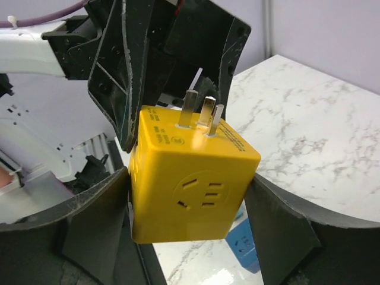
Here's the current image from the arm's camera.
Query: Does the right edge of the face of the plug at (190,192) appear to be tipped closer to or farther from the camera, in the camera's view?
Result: farther from the camera
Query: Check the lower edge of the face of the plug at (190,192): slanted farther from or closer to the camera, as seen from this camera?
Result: farther from the camera
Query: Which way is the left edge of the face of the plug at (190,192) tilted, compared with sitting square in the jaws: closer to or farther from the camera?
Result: closer to the camera
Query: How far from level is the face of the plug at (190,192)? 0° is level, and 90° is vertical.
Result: 80°
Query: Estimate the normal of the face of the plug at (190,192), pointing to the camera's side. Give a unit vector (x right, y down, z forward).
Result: x=0.26, y=0.48, z=-0.84
